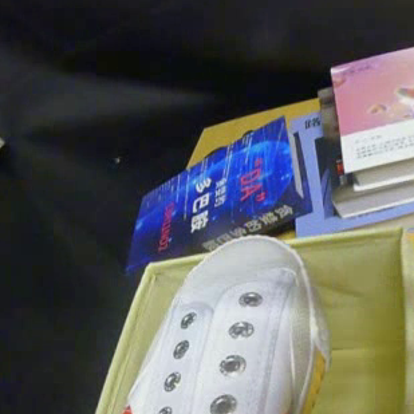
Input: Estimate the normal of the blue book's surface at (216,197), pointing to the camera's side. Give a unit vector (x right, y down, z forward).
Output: x=-0.62, y=-0.58, z=-0.53
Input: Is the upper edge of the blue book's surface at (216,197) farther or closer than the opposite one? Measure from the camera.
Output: farther
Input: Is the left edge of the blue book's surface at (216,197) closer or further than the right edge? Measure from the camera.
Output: further
